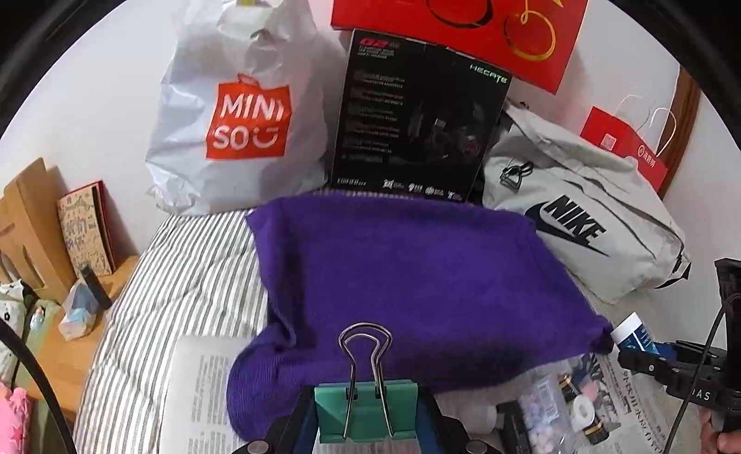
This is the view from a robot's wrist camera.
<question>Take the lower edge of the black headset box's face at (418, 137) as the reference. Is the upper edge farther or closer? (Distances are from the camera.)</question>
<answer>closer</answer>
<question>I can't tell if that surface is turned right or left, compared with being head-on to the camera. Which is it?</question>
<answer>right</answer>
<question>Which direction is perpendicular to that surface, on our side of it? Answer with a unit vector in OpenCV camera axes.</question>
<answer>(0.09, 0.57, -0.82)</answer>
